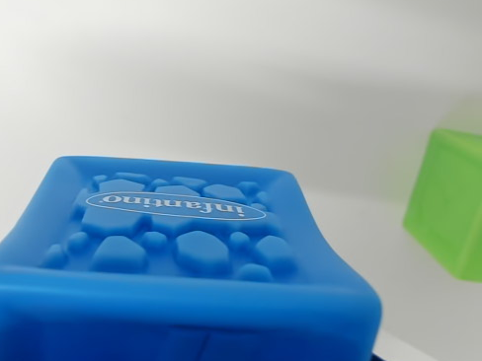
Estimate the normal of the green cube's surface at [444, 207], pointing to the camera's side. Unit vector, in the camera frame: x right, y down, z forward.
x=-0.97, y=-0.14, z=-0.19
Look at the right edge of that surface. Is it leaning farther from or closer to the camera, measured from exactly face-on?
Closer
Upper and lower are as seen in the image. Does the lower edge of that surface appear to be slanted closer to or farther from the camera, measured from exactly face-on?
Closer
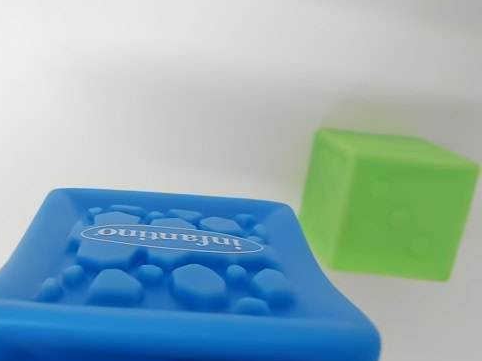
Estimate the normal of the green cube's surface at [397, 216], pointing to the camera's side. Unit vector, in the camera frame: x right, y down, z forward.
x=0.12, y=0.26, z=-0.96
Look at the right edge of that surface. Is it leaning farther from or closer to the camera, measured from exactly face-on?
Farther
